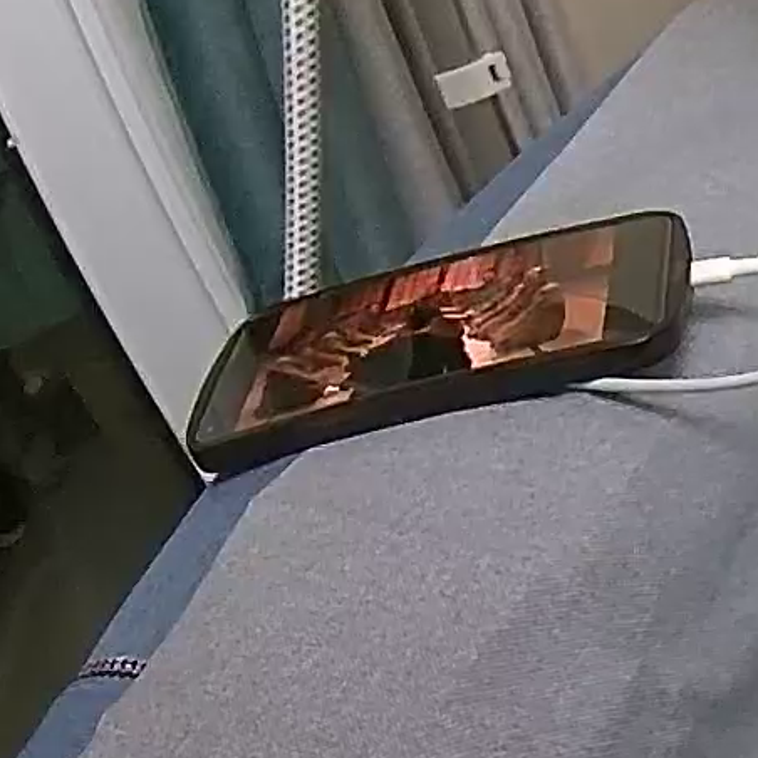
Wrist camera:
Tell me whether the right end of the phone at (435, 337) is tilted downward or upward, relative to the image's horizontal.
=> up
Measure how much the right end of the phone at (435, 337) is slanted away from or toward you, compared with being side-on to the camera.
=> 15 degrees toward
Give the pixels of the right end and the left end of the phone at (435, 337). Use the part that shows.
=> (696, 271) and (181, 421)
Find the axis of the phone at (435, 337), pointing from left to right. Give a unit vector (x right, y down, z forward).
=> x=0.93, y=-0.24, z=-0.29
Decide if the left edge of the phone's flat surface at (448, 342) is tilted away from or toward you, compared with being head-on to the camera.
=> away
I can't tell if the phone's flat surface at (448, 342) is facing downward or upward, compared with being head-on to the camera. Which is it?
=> up
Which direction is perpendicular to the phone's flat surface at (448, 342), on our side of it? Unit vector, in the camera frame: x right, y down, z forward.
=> x=-0.37, y=-0.77, z=-0.52
